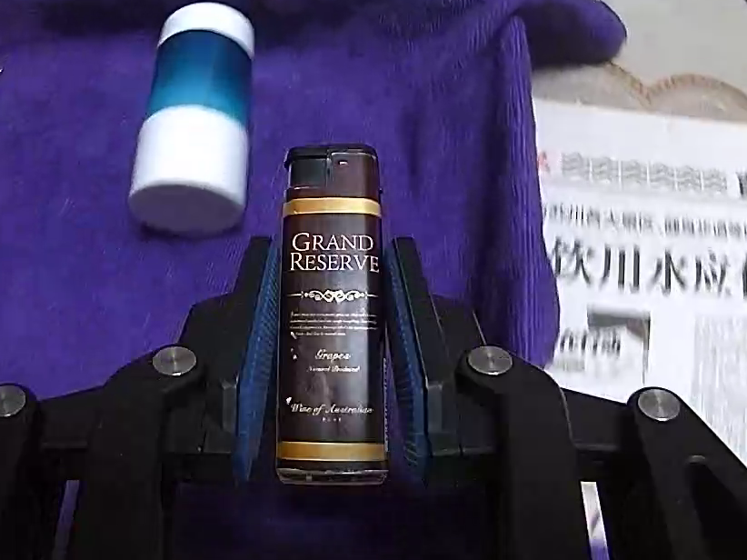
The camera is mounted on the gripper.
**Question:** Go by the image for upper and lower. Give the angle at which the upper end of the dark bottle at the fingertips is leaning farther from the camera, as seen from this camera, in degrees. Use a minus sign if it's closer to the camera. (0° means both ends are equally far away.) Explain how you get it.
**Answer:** Ends: upper x=335, y=144; lower x=325, y=483
Axis, lower to upper (right, down, forward): (0.00, -0.96, 0.28)
Result: 14

